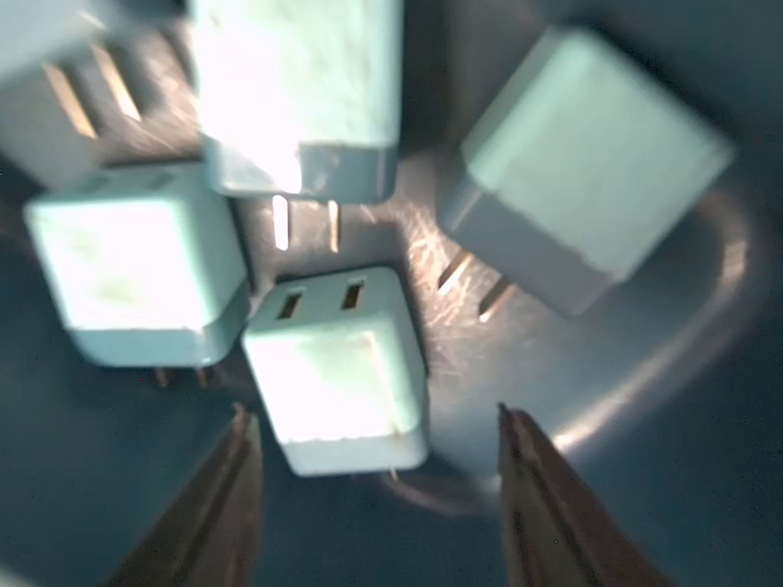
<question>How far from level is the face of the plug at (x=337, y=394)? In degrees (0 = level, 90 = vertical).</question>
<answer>4 degrees</answer>
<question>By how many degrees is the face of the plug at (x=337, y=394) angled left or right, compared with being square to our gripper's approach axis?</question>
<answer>left by 5 degrees</answer>
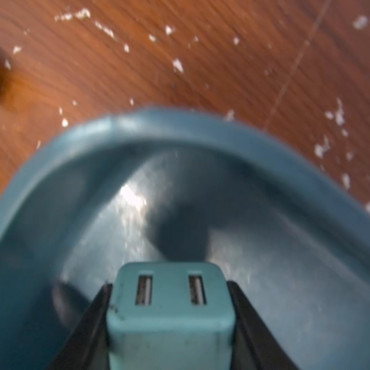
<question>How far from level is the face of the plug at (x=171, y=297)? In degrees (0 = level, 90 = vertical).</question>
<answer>80 degrees</answer>
